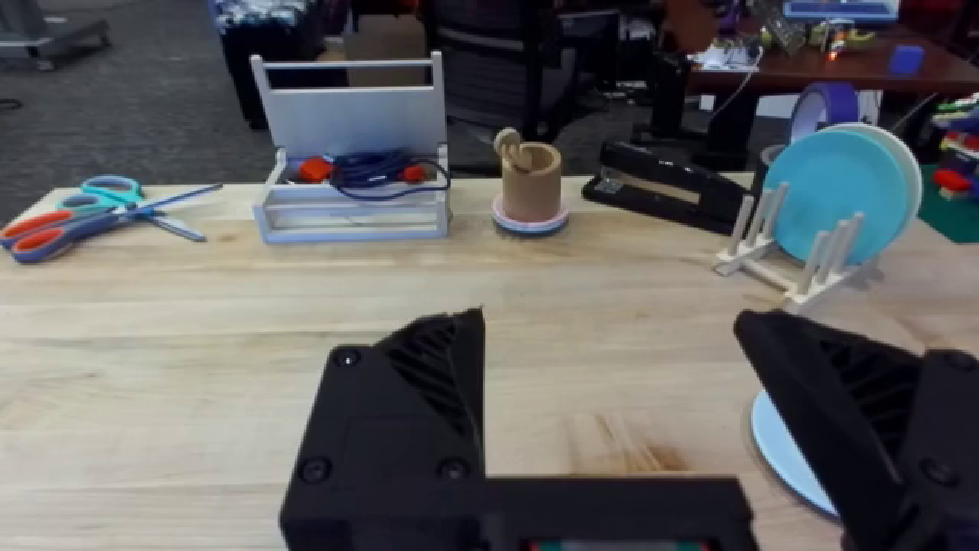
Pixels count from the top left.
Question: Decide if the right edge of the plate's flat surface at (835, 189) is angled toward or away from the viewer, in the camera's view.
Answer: toward

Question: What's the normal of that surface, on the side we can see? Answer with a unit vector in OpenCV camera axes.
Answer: [-0.83, 0.21, -0.52]

